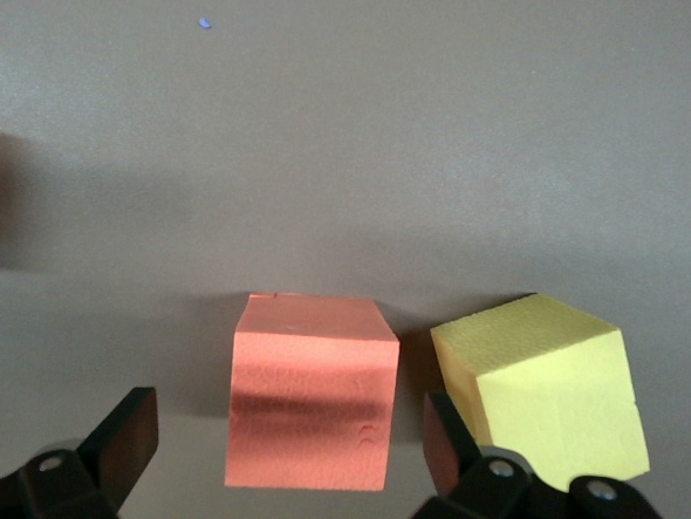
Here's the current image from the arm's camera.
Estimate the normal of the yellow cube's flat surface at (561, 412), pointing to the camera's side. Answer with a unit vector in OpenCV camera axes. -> [0.12, 0.13, -0.98]
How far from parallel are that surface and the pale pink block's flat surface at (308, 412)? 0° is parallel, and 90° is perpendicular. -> 2°
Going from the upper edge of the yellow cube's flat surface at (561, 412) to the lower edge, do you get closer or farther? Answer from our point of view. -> farther
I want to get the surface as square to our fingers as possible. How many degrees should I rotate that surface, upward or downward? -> turn it 1° up
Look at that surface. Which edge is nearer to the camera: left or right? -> left
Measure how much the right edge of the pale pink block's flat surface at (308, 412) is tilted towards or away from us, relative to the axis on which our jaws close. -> 3° away
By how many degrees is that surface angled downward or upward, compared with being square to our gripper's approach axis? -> 2° down
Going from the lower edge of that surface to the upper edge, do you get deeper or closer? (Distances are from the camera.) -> closer
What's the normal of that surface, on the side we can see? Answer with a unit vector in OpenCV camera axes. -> [0.10, 0.16, -0.98]
